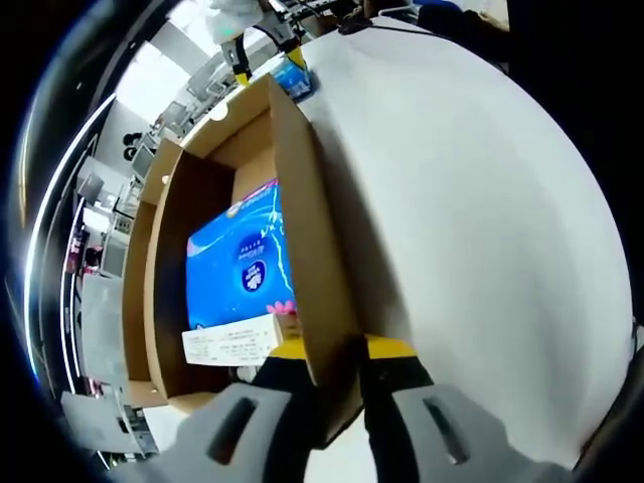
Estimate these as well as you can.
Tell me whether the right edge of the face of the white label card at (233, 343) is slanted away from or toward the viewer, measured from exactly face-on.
Toward

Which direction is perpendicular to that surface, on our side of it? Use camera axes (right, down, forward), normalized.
[-0.45, -0.29, -0.84]

